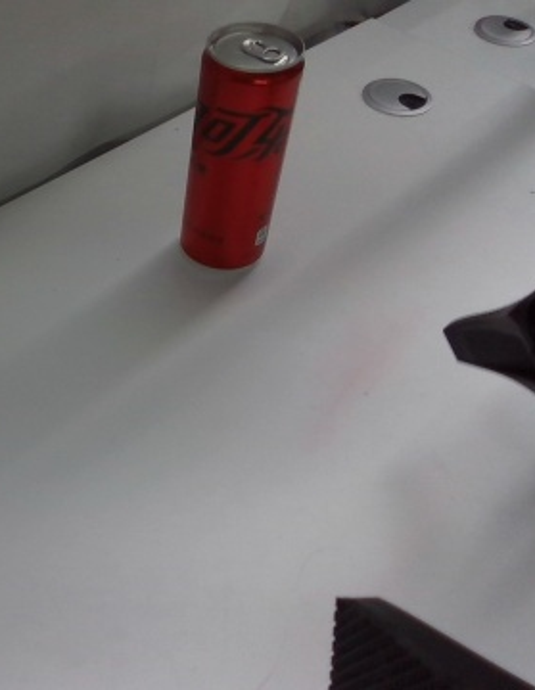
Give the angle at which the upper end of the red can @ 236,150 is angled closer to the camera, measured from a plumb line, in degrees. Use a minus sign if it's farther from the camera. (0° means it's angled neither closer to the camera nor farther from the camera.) -11
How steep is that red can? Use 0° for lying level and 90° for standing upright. 79 deg
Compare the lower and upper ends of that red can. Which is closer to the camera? Upper
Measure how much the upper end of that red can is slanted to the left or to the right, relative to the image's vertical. Right by 10 deg
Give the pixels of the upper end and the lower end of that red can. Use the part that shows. 259,23 and 215,267
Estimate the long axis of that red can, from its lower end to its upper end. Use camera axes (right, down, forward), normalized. x=0.18, y=-0.75, z=-0.63
